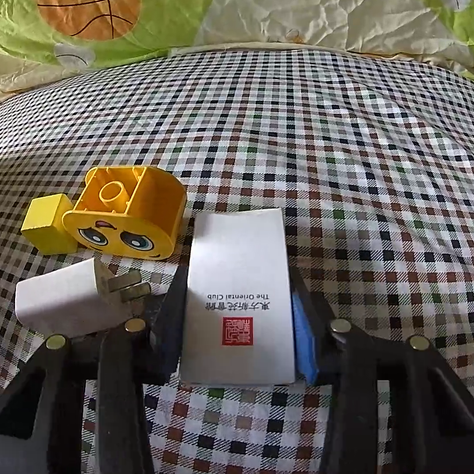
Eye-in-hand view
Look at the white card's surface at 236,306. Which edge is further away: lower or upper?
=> the upper edge
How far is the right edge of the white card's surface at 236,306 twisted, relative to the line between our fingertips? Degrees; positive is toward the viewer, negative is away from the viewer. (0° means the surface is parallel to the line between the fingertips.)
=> 4
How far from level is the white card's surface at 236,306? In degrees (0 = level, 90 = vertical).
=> 1°
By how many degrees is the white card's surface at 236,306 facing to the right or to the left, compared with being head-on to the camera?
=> to the left by 3°
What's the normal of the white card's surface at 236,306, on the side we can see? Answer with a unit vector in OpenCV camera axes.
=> (-0.05, -0.51, -0.86)
